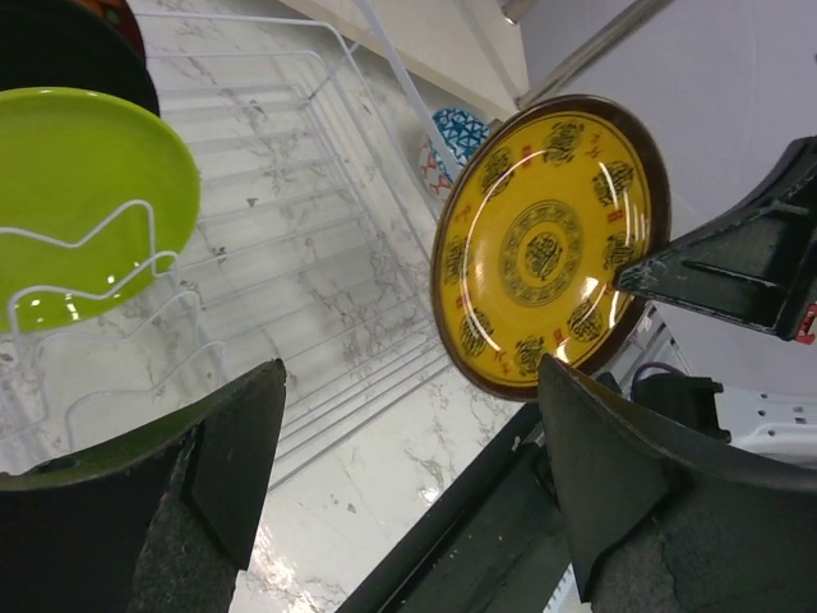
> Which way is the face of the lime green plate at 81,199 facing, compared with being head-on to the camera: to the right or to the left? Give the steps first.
Normal (right, down, forward): (0.70, 0.56, -0.43)
Result: To the right.
